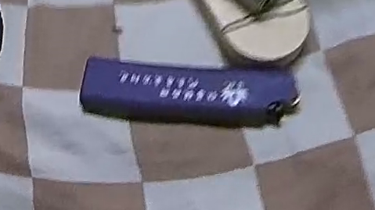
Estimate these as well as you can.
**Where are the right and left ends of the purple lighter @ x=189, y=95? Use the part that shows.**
x=298, y=99 and x=81, y=84

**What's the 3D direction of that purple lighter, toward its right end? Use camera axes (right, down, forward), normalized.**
[1.00, 0.07, -0.05]

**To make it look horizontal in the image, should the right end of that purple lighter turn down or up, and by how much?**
turn it 4° up

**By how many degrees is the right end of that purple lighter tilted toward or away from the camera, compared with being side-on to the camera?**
3° toward

